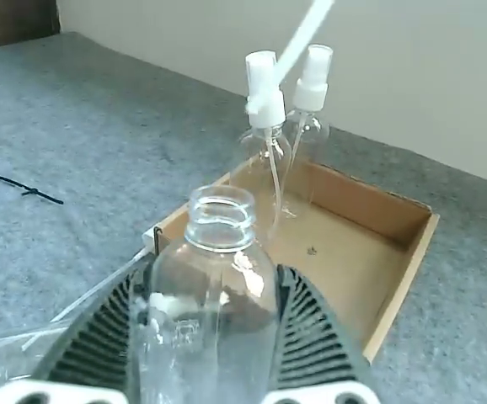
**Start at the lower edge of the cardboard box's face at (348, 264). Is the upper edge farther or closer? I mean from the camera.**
farther

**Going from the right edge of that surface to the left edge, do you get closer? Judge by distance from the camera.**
yes

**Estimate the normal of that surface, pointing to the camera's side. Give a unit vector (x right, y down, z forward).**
[0.09, -0.77, -0.63]

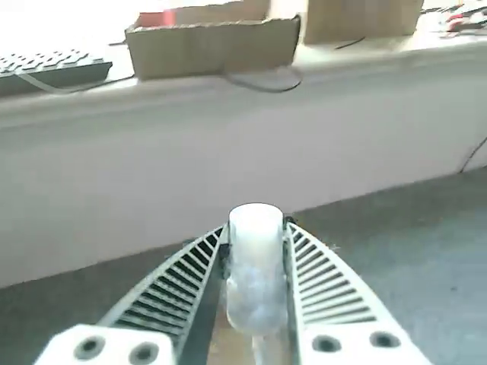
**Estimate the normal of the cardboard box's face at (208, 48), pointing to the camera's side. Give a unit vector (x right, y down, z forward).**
[0.13, 0.72, -0.68]

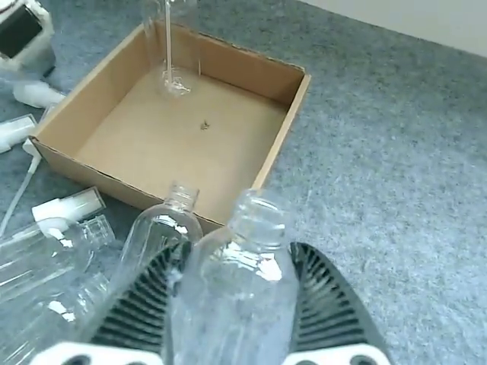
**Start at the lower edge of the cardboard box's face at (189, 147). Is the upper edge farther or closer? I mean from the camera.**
farther

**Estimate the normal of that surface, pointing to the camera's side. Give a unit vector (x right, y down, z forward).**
[0.09, -0.51, -0.85]

